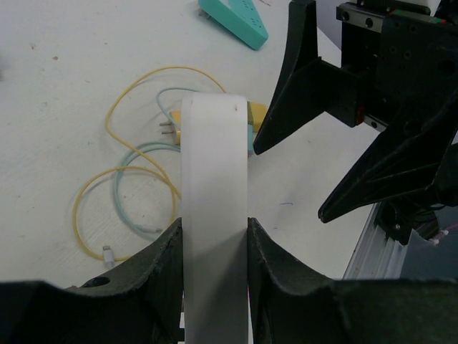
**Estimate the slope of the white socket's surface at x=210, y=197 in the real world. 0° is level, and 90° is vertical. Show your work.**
Normal (right, down, forward): (0.06, 0.00, -1.00)
Up: (0.40, -0.38, -0.83)
Result: 31°

